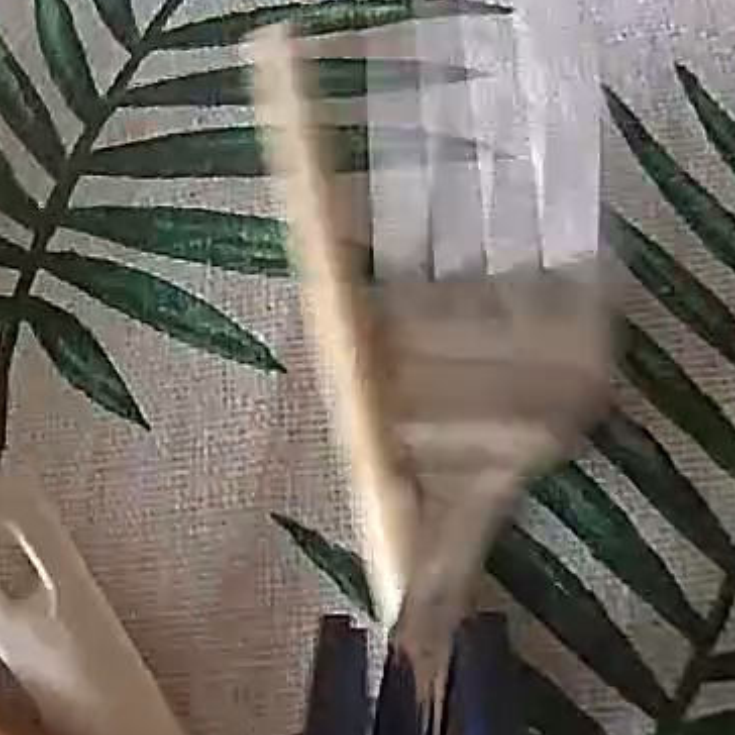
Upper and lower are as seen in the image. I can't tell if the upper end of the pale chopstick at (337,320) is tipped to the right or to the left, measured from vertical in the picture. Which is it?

Left

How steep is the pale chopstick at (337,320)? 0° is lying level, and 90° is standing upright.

2°

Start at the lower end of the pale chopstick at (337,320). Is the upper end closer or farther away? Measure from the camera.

Farther away

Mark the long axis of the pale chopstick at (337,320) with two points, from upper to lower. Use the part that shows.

(268,26) and (409,613)

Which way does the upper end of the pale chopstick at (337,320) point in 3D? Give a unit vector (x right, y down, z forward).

(-0.22, -0.88, 0.43)

